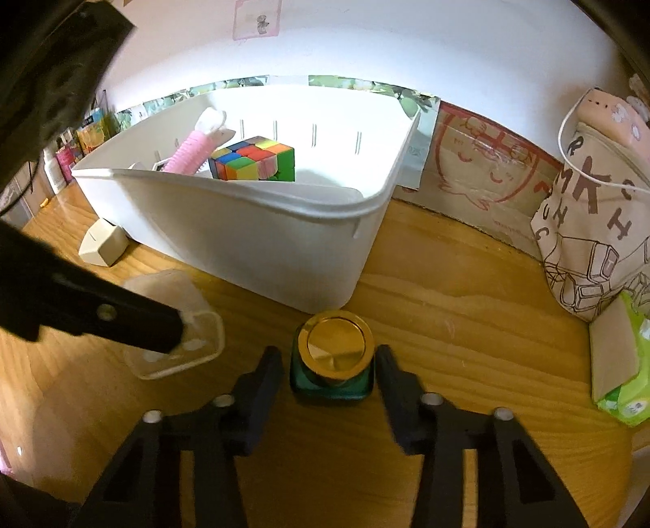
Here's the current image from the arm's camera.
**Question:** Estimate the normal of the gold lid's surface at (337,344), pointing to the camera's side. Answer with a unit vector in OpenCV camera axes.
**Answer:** [0.02, -0.63, -0.78]

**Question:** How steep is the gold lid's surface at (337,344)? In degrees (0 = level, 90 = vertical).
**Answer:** 2 degrees.

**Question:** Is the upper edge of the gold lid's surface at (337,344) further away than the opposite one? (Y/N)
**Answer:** Y

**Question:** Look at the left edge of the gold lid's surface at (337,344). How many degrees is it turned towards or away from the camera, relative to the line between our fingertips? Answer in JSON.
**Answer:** {"direction": "towards", "degrees": 2}

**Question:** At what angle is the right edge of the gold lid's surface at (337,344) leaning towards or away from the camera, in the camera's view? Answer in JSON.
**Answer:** {"direction": "away", "degrees": 4}

